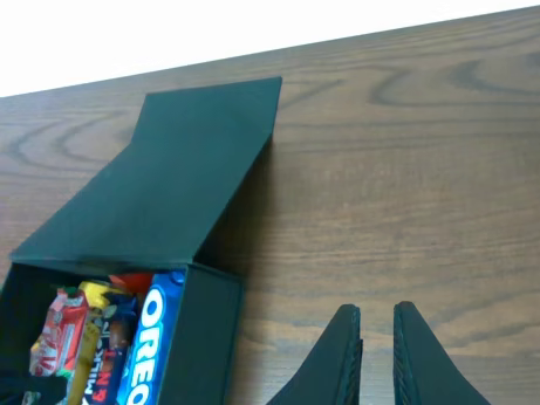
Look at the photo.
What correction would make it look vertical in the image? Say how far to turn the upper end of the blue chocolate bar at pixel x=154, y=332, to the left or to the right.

Turn it 15° to the left.

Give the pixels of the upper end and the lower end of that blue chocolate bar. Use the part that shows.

x=171, y=269 and x=135, y=404

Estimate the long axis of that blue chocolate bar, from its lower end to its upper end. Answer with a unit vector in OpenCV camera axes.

[0.13, -0.90, 0.41]

